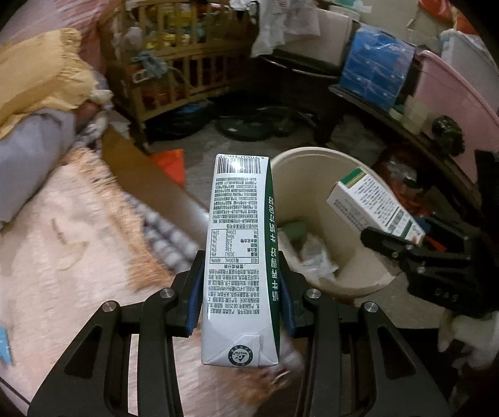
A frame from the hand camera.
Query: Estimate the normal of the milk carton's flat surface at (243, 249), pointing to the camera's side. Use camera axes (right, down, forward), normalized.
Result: [0.02, -0.44, -0.90]
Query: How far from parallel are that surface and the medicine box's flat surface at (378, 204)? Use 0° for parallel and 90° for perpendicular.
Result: 8 degrees.
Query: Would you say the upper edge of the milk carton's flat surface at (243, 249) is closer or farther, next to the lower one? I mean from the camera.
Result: Farther.
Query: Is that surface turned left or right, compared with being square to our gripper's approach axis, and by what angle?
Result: Left by 3 degrees.
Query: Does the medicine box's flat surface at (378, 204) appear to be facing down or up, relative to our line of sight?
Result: Up.
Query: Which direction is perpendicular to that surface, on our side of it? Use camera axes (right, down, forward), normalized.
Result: [0.04, -0.55, -0.83]
